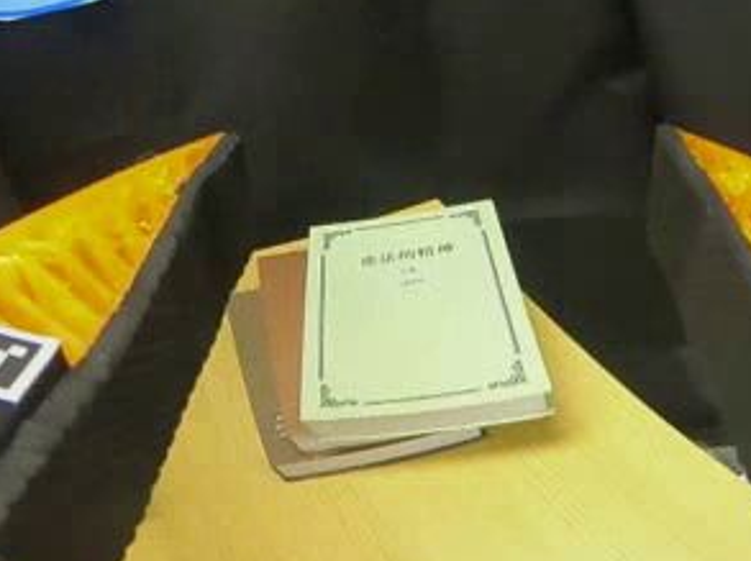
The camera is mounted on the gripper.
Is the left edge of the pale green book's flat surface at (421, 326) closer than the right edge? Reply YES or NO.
NO

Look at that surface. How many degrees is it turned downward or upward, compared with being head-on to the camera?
upward by 37 degrees

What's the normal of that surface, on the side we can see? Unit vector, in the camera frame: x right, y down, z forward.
[-0.24, -0.64, -0.73]

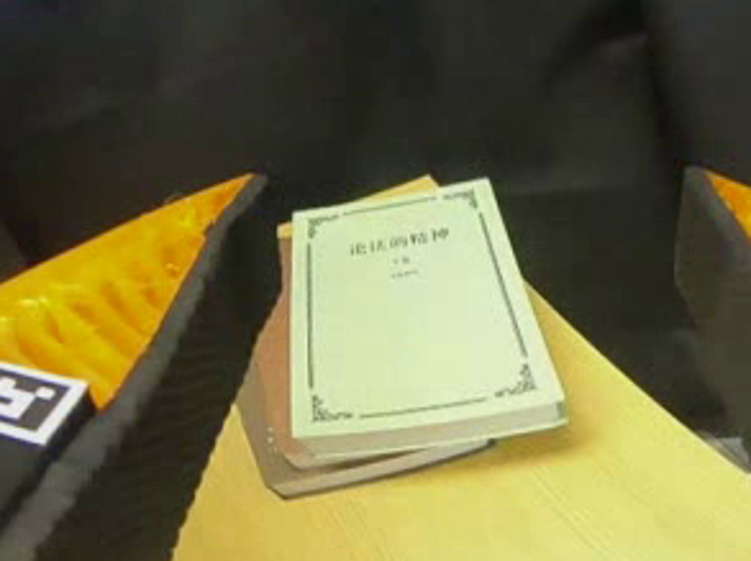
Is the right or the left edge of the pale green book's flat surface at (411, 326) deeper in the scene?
the left edge

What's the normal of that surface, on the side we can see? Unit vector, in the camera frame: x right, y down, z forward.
[-0.26, -0.60, -0.76]

